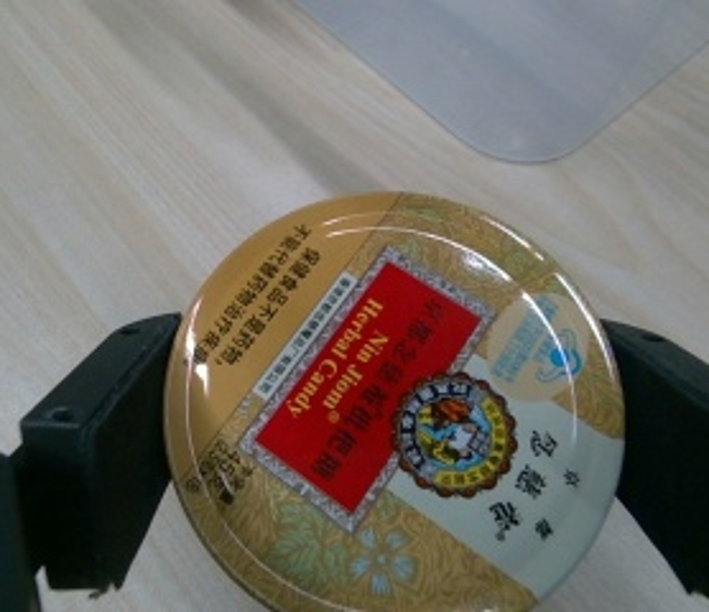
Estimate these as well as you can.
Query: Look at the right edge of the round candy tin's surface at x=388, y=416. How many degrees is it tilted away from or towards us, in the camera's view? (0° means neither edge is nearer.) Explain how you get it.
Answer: Normal (right, down, forward): (0.01, -0.35, -0.94)
Result: 4 deg away.
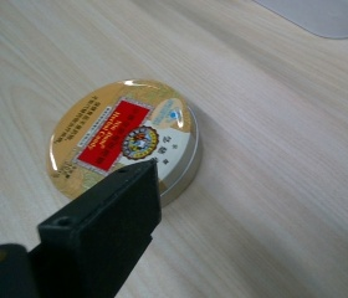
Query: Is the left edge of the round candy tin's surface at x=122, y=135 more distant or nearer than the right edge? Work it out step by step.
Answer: Normal (right, down, forward): (-0.33, -0.45, -0.83)
Result: More distant.
